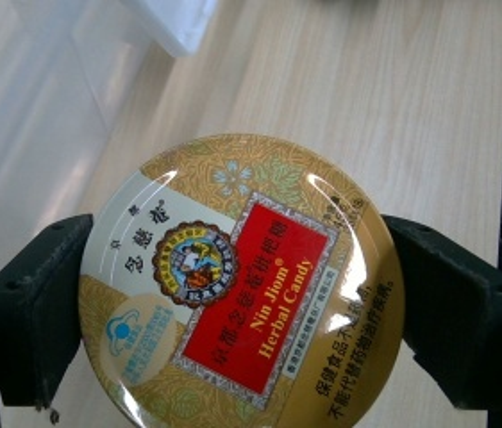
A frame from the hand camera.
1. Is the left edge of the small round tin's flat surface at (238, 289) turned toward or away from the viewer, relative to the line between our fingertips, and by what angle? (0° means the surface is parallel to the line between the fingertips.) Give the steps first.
Normal (right, down, forward): (0.13, -0.15, -0.98)
Line between the fingertips: (0.99, 0.00, 0.13)
Result: 0°.
